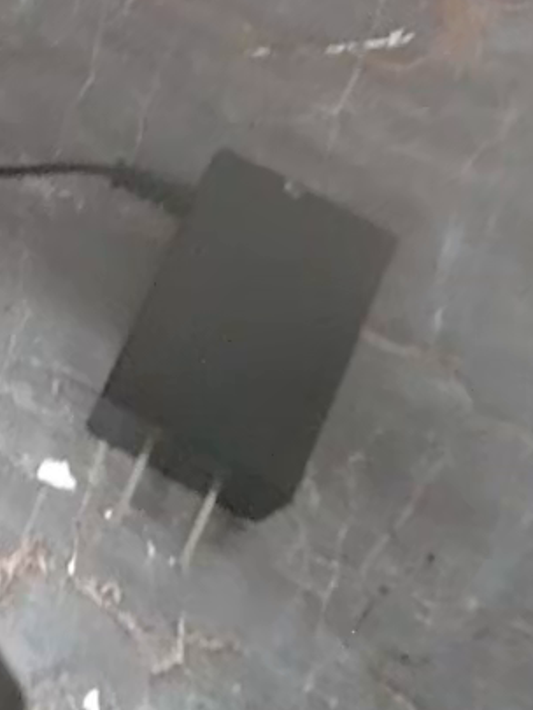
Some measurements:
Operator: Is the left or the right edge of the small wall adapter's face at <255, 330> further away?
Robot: right
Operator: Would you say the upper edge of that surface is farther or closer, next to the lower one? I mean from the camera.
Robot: farther
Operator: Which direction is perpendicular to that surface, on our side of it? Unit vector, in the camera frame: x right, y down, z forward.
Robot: x=0.26, y=-0.29, z=-0.92
